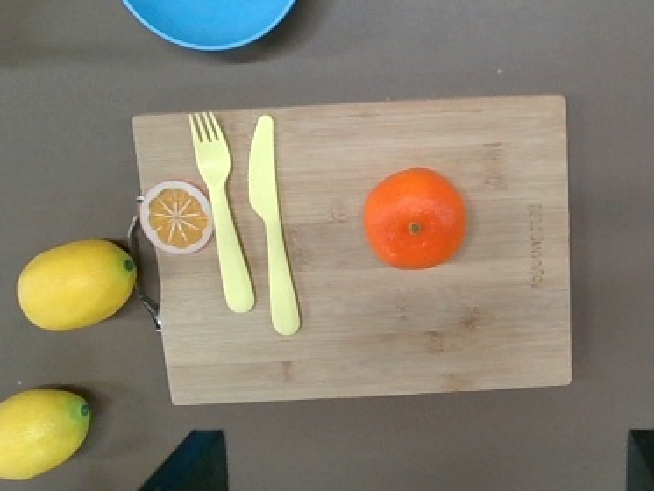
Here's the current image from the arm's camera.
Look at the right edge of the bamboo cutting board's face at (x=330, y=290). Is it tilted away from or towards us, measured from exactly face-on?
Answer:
Towards us.
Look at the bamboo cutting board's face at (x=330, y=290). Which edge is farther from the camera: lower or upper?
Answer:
The lower edge.
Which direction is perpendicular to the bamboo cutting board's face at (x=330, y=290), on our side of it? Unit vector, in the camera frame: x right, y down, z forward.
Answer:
x=-0.18, y=0.26, z=-0.95
